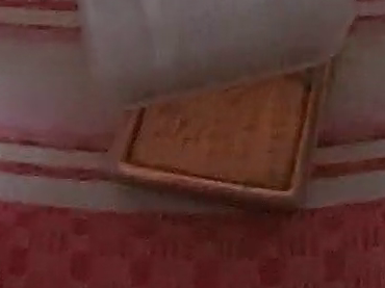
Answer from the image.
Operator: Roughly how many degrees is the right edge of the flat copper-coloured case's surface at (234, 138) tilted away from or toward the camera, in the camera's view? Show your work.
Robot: Normal (right, down, forward): x=0.00, y=-0.15, z=-0.99
Result: 4 deg away from the camera.
